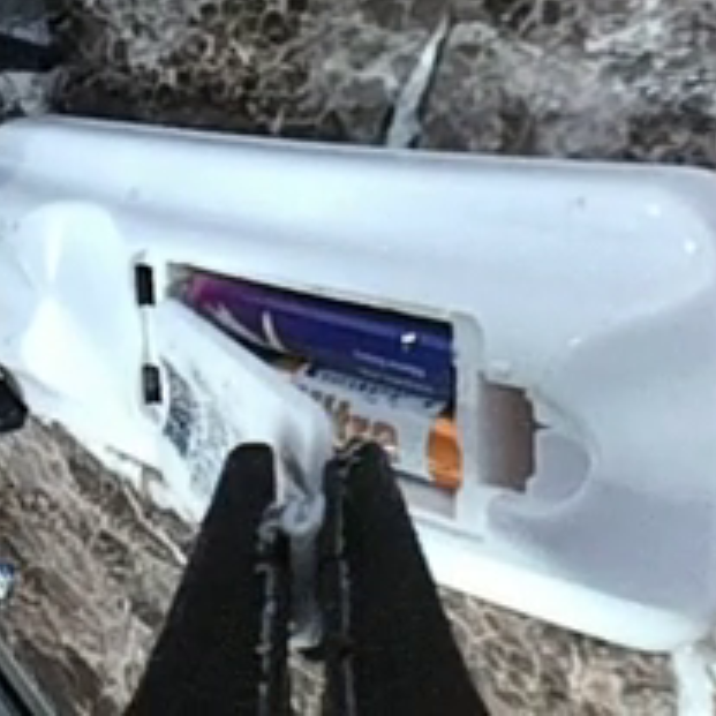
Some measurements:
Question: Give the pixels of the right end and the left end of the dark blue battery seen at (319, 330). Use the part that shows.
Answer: (463, 365) and (176, 290)

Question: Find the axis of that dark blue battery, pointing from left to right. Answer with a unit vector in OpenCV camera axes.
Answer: x=0.74, y=0.20, z=-0.65

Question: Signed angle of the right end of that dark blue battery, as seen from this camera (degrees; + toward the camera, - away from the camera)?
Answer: 43

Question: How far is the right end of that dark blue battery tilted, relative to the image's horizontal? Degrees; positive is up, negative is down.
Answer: -15

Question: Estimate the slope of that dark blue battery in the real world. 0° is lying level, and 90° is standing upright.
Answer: 1°.

